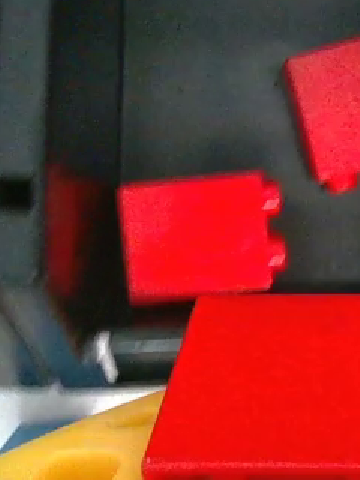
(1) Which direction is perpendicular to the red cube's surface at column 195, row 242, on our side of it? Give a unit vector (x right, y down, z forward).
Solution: (-0.07, 0.10, -0.99)
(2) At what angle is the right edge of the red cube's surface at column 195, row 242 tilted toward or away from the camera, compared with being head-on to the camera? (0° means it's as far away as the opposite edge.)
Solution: 2° toward the camera.
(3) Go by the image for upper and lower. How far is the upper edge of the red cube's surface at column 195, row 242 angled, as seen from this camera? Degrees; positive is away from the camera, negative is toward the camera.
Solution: -6
